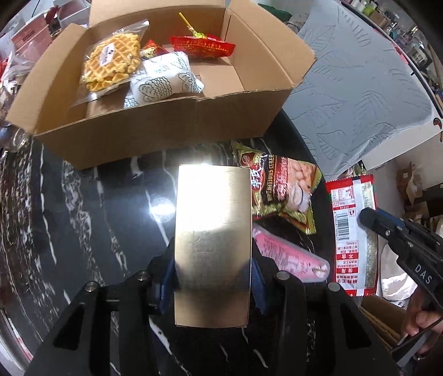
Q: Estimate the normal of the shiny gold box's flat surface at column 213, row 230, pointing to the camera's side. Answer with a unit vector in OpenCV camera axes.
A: (0.07, -0.25, -0.97)
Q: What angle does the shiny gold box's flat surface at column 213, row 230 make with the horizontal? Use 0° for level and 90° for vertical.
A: 6 degrees
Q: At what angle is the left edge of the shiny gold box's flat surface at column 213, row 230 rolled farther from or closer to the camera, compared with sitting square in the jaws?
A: 0 degrees
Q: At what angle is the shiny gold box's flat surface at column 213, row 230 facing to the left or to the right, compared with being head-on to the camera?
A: right by 2 degrees
